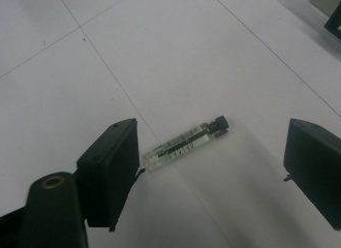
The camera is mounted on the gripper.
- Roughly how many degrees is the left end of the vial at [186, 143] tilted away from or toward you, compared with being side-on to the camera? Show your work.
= Ends: left [143, 164]; right [227, 122]
Axis, right to left (right, down, forward): [-0.88, 0.46, 0.12]
Result: 6° away
